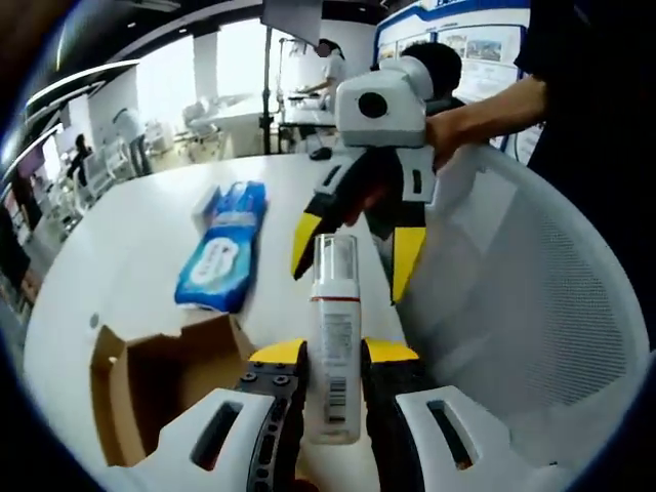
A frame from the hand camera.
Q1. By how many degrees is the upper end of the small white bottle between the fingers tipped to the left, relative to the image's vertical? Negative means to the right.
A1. -1

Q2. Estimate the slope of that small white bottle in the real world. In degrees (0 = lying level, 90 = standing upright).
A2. 16 degrees

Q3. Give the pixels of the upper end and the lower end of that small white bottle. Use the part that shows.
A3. (335, 235) and (332, 443)

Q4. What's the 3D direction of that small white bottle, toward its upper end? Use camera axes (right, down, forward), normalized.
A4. [0.03, -0.86, 0.51]

